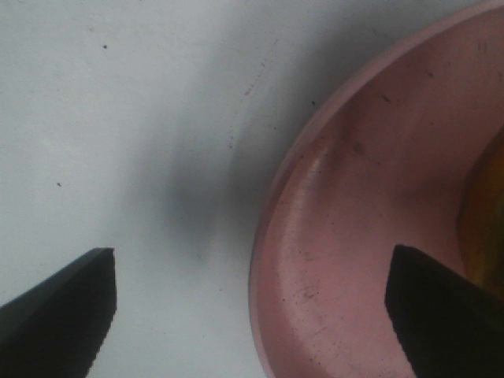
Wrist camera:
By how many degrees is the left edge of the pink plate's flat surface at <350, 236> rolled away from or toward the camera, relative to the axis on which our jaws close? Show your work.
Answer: Normal (right, down, forward): x=0.12, y=0.29, z=-0.95
Line between the fingertips: x=1.00, y=0.01, z=0.03
Result: toward by 6°
